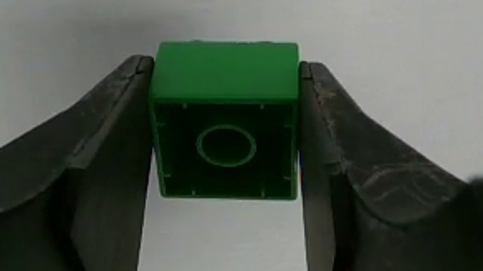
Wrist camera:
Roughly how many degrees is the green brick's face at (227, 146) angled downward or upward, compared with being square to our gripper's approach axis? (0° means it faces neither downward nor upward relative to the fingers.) 18 deg upward
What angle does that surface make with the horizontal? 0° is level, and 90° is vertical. 22 deg
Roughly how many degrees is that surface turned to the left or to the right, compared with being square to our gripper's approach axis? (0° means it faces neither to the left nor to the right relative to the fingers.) 2 deg to the left
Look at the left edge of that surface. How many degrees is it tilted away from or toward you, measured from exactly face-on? 6 deg away from me
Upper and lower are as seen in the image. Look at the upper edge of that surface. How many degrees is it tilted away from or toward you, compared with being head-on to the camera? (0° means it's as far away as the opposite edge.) 45 deg toward me
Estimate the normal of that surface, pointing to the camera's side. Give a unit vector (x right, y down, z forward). (-0.06, 0.70, -0.71)
